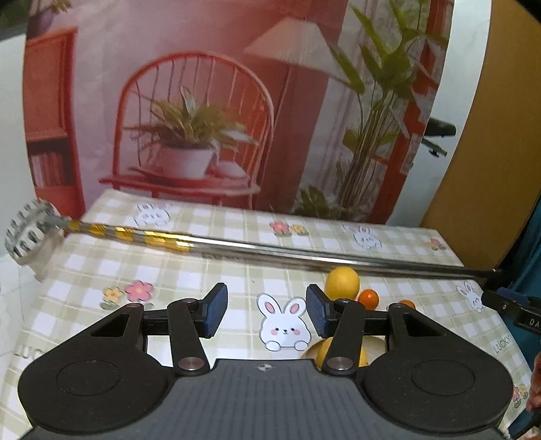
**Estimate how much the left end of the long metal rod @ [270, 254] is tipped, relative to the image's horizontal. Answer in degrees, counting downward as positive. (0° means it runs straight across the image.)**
-7

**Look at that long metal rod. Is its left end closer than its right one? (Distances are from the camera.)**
yes

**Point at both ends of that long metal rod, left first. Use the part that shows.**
[45, 219] and [495, 274]

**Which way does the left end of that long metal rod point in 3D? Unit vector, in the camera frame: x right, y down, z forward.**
(-0.98, -0.14, -0.14)

